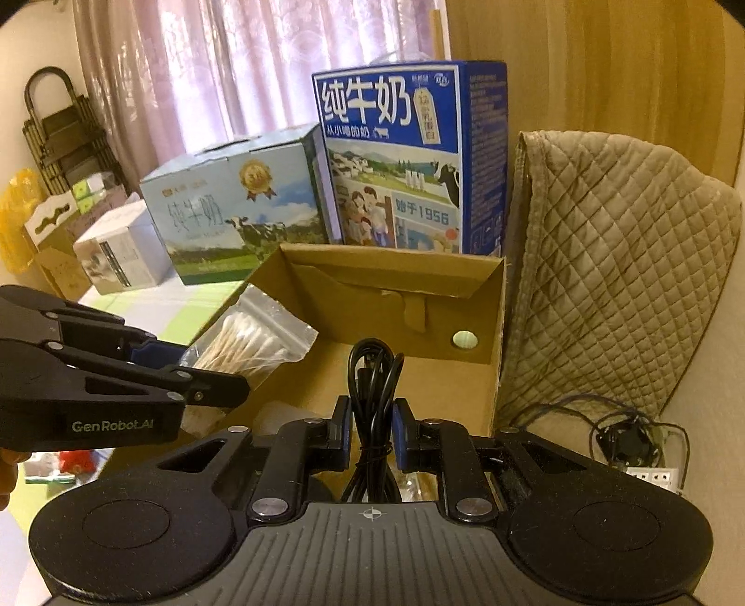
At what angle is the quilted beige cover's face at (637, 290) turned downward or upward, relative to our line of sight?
down by 33°
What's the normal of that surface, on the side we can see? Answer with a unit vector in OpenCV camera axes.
x=-0.18, y=0.52, z=-0.83
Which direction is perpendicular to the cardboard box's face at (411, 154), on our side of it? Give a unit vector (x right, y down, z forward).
x=-0.69, y=0.52, z=-0.50
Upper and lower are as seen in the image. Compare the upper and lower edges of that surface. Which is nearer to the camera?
upper
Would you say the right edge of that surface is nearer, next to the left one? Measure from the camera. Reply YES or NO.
YES
